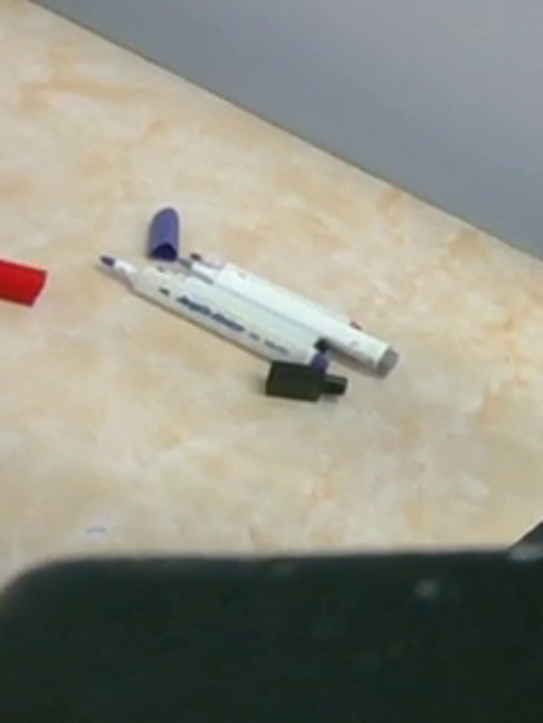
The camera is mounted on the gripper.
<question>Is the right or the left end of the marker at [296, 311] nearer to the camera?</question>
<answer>Right.</answer>
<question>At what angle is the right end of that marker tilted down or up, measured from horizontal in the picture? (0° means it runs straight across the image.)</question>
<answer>Down by 27 degrees.</answer>
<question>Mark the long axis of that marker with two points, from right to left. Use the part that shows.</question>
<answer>[396, 362] and [190, 256]</answer>
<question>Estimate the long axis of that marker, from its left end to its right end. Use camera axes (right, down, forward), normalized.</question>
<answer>x=0.84, y=0.48, z=-0.25</answer>
